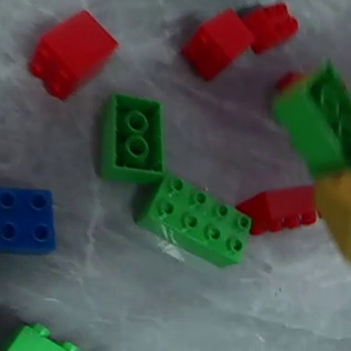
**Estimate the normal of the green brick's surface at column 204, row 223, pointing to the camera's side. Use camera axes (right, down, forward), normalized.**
(0.45, -0.30, -0.84)

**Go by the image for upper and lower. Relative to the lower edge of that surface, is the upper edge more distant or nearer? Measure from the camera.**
More distant.

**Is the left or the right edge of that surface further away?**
The right edge.

